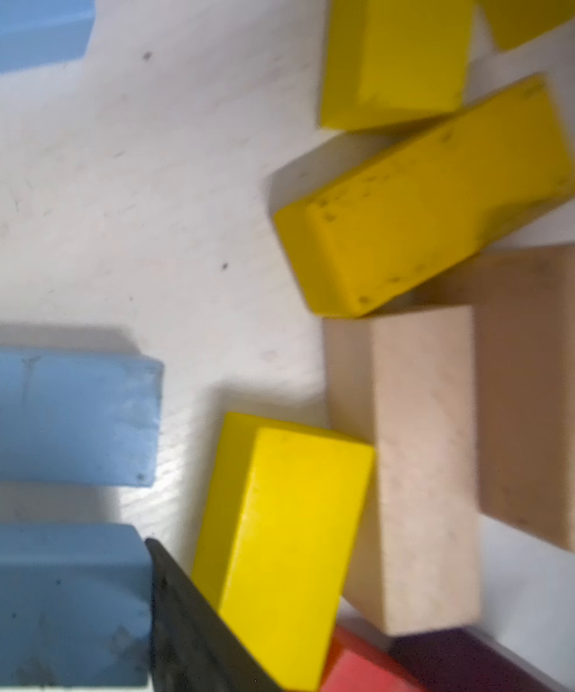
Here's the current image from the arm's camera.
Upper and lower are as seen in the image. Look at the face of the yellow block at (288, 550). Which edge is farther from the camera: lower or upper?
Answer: Lower.
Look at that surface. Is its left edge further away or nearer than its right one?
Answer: Nearer.
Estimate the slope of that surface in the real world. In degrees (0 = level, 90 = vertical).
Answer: 1 degree.
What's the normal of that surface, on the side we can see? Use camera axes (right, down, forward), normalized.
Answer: (0.57, 0.10, -0.82)
